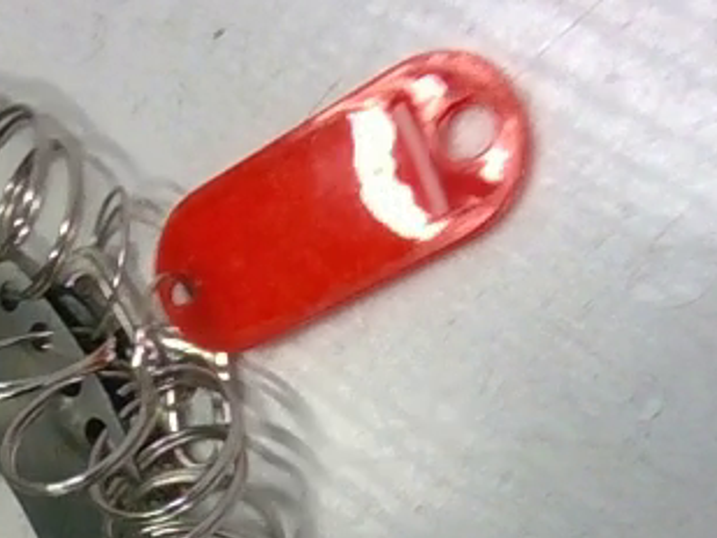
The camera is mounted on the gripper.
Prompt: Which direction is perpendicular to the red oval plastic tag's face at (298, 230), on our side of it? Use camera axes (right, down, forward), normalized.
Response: x=-0.32, y=-0.08, z=-0.95

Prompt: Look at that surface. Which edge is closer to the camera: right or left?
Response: The right edge

